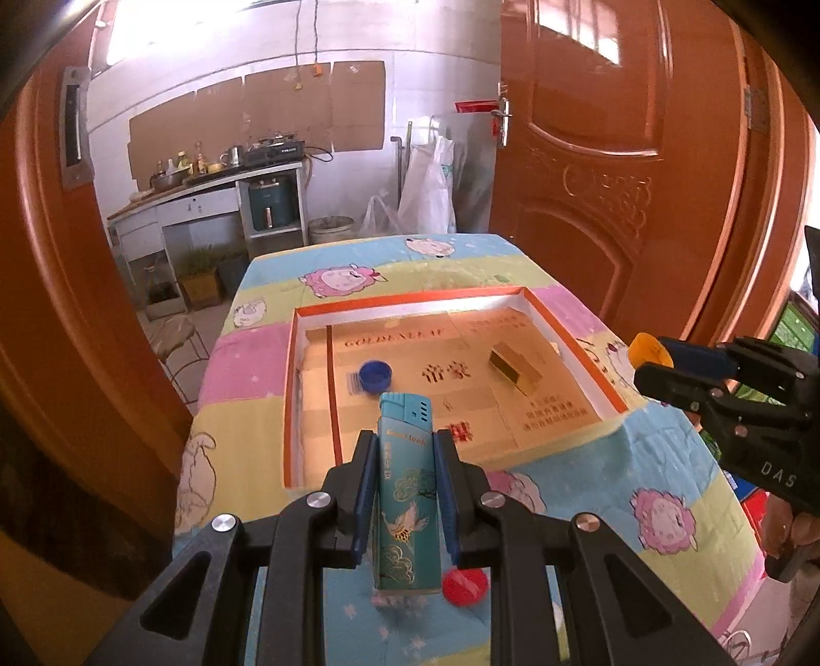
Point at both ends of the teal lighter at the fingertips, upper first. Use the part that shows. <403, 392> and <408, 594>
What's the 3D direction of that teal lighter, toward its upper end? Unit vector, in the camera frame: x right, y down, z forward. [-0.03, -0.78, 0.63]
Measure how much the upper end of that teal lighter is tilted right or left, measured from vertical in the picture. 1° left
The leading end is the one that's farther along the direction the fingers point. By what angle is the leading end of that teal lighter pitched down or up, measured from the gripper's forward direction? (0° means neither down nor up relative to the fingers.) 40° up
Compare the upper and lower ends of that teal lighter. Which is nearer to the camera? lower
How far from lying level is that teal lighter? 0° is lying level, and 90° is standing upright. 13°
